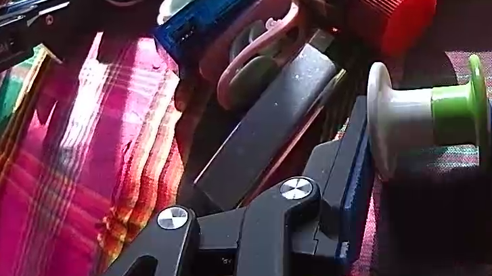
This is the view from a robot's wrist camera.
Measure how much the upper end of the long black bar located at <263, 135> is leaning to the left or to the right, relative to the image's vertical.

To the right by 38°

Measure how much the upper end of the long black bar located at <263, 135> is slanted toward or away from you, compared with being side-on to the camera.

Away from me by 5°

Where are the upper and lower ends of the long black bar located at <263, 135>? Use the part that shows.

<327, 56> and <202, 214>

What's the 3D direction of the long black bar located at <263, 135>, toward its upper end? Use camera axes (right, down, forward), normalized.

(0.63, -0.77, 0.06)

